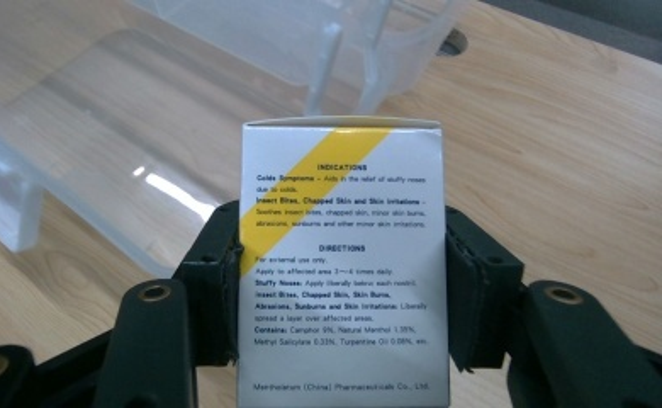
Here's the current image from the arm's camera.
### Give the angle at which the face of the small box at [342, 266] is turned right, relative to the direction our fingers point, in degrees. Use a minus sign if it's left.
-2

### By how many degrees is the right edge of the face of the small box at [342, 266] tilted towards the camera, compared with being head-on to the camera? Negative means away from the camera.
-5

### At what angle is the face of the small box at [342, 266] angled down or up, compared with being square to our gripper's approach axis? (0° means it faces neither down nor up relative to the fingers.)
27 deg up

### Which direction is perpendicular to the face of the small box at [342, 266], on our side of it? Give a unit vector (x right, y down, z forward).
[0.06, -0.15, -0.99]

